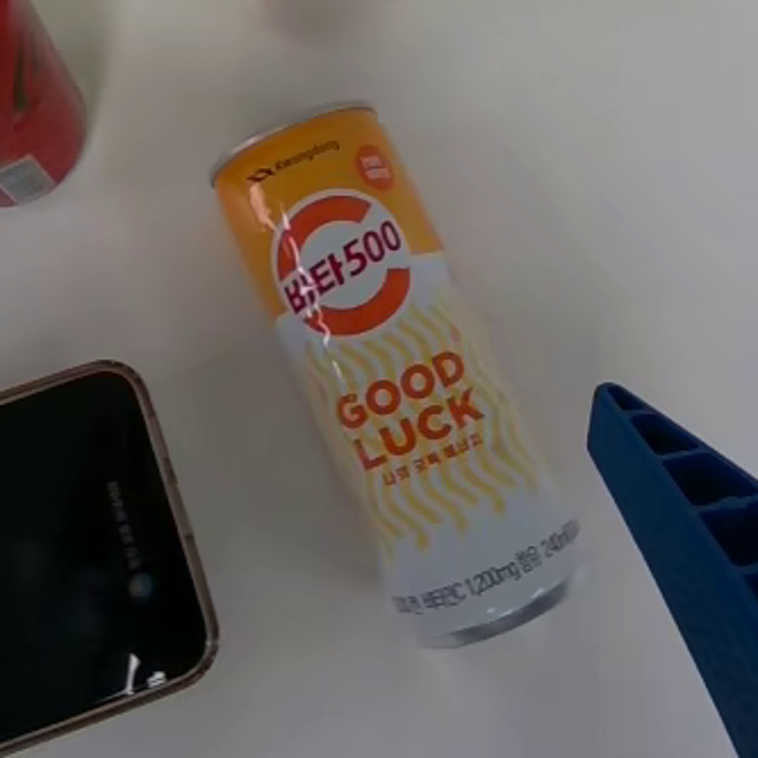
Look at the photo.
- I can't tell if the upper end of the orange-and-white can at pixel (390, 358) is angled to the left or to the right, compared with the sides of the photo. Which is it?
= to the left
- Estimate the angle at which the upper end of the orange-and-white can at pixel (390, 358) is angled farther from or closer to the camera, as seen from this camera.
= farther from the camera by 1 degree
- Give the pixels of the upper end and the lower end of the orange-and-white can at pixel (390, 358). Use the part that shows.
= (277, 127) and (519, 623)
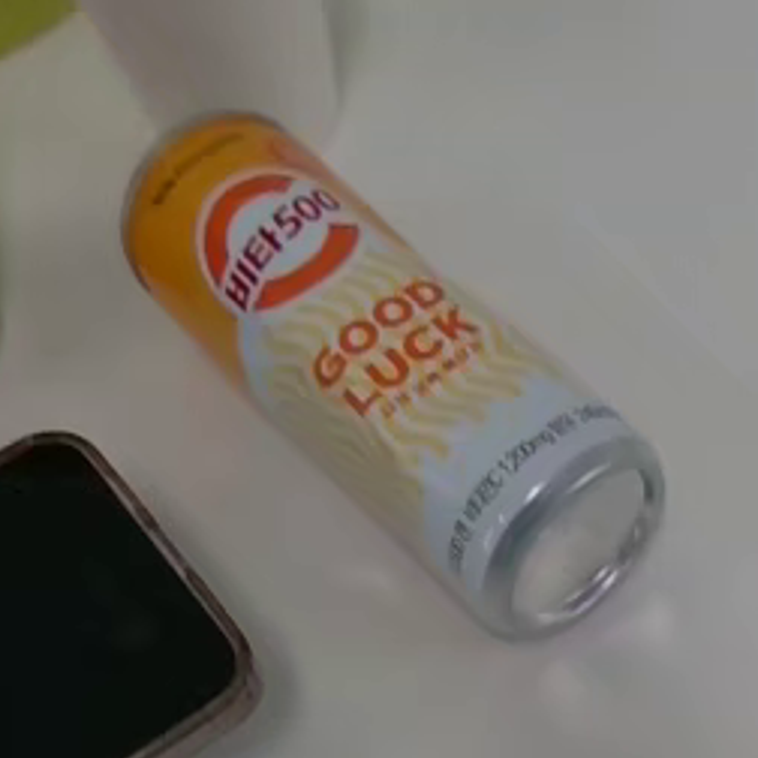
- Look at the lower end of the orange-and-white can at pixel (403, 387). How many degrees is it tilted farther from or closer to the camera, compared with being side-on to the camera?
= closer to the camera by 37 degrees
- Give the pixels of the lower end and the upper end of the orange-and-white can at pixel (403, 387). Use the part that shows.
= (605, 594) and (163, 140)
